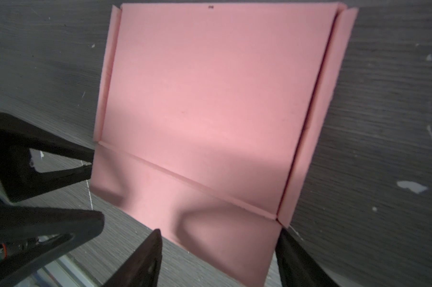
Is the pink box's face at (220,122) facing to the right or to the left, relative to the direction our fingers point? To the left.
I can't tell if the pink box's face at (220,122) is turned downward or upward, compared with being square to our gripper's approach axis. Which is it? Upward.
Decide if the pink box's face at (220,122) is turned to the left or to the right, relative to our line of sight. To the left.
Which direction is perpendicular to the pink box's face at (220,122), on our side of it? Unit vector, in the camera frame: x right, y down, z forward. [-0.38, 0.00, -0.93]
